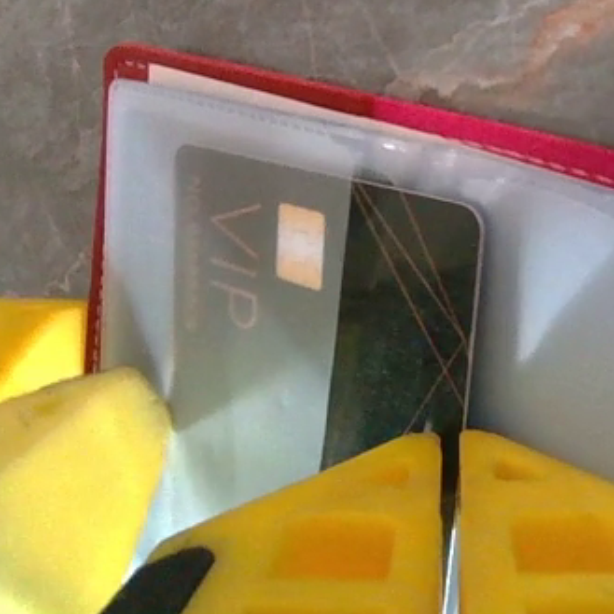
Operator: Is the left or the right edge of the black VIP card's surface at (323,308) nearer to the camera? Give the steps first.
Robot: Normal (right, down, forward): [-0.68, 0.20, -0.70]
Result: Right.
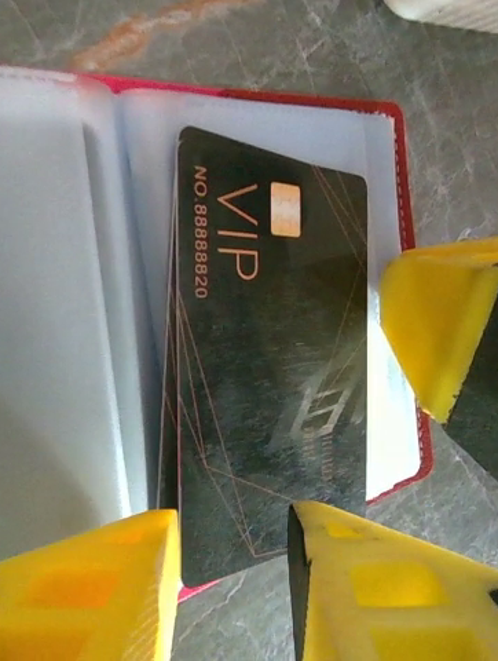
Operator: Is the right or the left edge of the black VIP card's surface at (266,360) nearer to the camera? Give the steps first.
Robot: Normal (right, down, forward): [0.62, 0.03, -0.79]
Result: Left.
